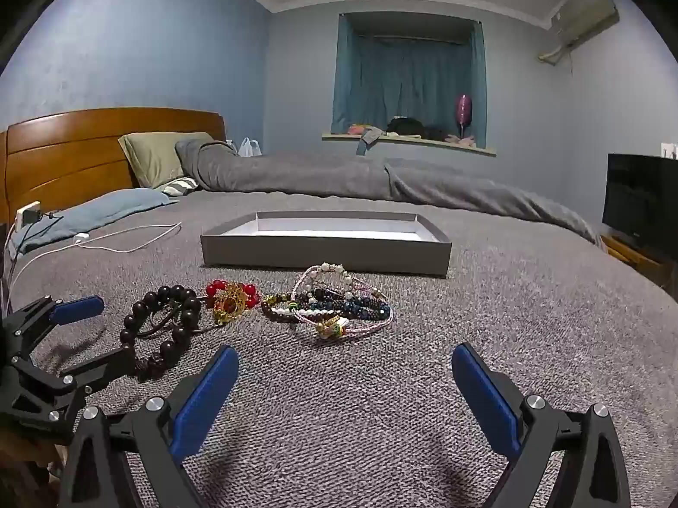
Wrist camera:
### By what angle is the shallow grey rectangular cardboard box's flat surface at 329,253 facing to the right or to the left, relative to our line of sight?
to the left by 8 deg

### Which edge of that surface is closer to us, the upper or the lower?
the upper edge

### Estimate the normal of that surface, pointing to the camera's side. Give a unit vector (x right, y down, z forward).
(-0.09, 0.30, -0.95)

